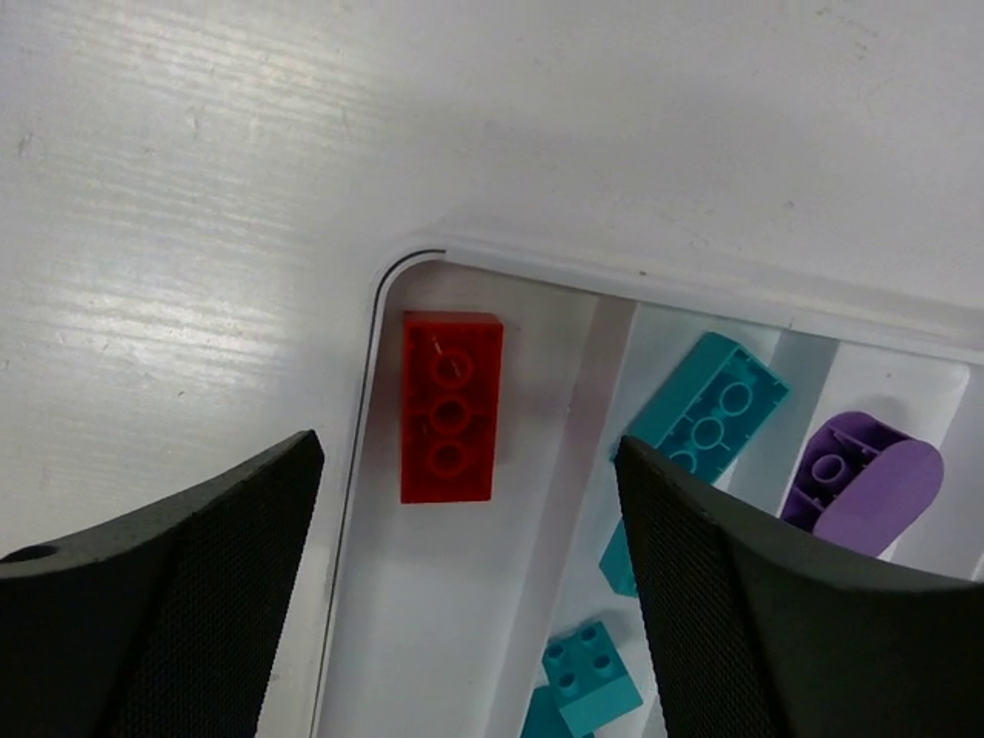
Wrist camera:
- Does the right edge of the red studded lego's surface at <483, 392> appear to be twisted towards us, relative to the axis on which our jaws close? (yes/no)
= no
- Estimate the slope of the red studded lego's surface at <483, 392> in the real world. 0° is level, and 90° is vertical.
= 3 degrees
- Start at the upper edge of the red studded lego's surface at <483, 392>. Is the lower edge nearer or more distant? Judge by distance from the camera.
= more distant
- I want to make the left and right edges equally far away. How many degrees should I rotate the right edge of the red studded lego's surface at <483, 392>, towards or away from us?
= turn it 12 degrees towards us
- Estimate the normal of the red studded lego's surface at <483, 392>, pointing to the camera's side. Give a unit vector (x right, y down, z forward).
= (0.21, 0.30, -0.93)
